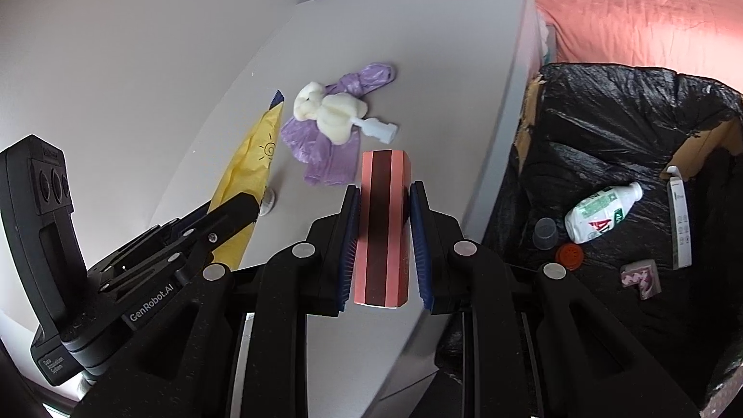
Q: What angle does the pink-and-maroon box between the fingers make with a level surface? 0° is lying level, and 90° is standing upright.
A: 11°
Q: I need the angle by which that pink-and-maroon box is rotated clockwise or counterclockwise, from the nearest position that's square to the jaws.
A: clockwise by 5°
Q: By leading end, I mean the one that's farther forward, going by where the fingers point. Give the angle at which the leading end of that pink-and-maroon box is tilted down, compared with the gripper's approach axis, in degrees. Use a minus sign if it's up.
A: -50
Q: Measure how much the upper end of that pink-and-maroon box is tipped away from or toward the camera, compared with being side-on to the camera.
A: away from the camera by 4°
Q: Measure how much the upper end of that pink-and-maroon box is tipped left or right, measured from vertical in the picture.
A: right by 4°
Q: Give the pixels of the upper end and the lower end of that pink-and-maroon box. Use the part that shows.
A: 387,149 and 376,307
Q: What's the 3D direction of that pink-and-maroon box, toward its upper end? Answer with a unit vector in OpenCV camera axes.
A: (0.08, -0.99, 0.13)
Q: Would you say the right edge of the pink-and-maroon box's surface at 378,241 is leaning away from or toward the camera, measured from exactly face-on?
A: toward the camera
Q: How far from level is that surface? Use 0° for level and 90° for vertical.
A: 18°
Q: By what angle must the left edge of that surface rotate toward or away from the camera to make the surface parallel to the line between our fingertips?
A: turn it toward the camera by 13°
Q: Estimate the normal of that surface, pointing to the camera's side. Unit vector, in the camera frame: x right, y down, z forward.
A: (-0.27, -0.15, -0.95)
